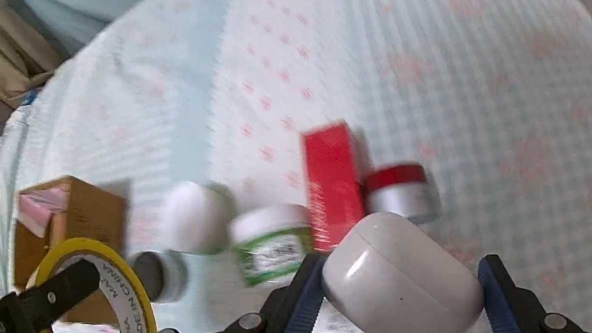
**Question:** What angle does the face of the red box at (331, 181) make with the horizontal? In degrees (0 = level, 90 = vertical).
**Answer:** 3°

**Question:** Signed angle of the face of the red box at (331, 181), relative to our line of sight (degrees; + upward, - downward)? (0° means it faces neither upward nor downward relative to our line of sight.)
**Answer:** 21

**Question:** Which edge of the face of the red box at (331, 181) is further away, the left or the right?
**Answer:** Left

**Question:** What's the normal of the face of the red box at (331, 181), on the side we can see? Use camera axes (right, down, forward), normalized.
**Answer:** [-0.36, -0.39, -0.85]

